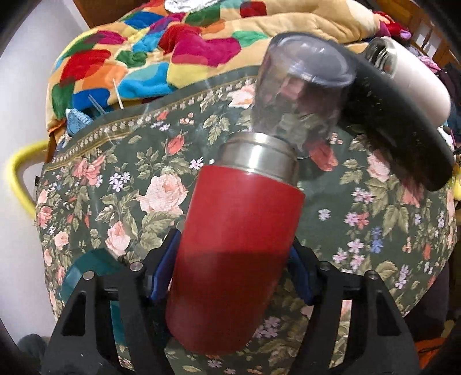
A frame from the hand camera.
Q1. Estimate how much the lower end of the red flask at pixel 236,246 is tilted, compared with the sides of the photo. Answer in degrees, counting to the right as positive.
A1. -15

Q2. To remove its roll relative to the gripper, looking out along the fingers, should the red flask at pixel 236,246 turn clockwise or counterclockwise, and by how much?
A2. turn it 15 degrees counterclockwise

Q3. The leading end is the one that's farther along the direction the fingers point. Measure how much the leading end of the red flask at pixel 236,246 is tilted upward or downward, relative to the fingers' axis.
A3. 68 degrees upward

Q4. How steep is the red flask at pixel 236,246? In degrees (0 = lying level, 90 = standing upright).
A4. 4 degrees

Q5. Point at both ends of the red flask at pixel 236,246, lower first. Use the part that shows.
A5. 203,354 and 263,134

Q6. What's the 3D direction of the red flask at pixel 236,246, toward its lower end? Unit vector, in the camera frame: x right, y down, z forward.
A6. [-0.25, 0.96, -0.11]

